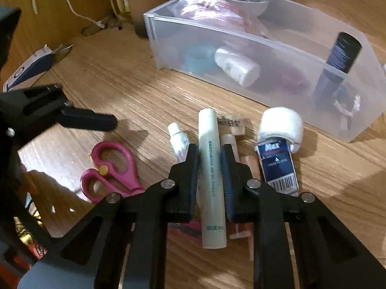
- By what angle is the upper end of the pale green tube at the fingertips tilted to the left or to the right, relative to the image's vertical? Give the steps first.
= Ends: upper (206,108); lower (215,248)
Result: To the left by 4 deg.
